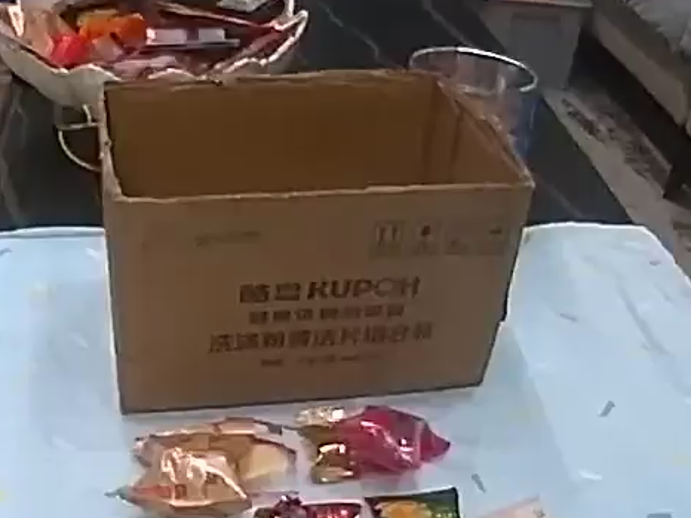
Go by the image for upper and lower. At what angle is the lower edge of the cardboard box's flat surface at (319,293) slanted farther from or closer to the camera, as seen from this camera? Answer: 39 deg farther
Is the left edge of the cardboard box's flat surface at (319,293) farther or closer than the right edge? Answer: Closer
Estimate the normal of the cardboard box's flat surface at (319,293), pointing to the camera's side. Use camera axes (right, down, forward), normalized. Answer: [0.24, 0.59, -0.77]
